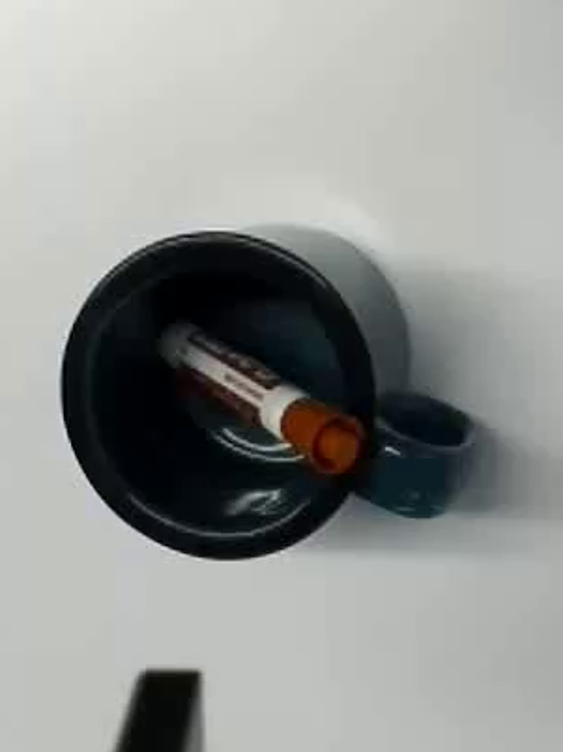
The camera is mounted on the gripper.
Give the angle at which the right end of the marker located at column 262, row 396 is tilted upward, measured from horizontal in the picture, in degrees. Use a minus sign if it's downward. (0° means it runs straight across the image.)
-32
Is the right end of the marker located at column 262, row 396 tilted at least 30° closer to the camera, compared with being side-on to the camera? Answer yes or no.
Yes.
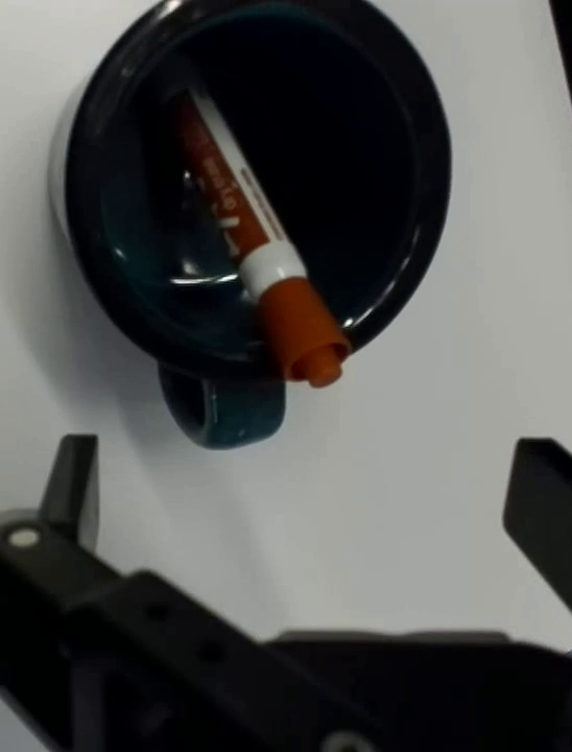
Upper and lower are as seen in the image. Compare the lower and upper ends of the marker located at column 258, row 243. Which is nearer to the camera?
Lower.
